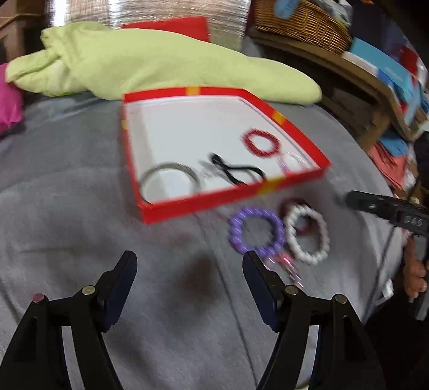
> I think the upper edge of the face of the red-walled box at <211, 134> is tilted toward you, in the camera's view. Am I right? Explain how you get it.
Normal (right, down, forward): [0.16, -0.61, -0.78]
Result: No.
